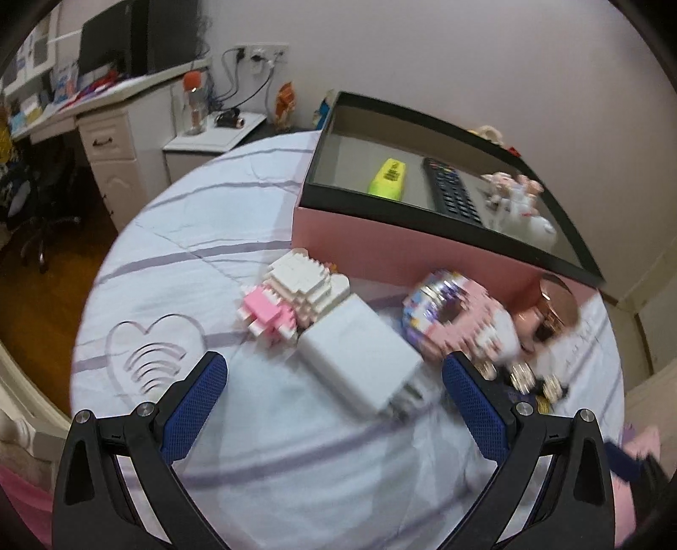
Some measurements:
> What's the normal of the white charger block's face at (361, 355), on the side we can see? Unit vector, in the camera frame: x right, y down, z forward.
(0.16, -0.52, -0.84)
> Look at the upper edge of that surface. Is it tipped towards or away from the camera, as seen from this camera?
away
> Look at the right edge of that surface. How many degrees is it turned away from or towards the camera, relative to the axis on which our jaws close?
7° away
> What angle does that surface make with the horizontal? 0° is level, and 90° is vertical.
6°
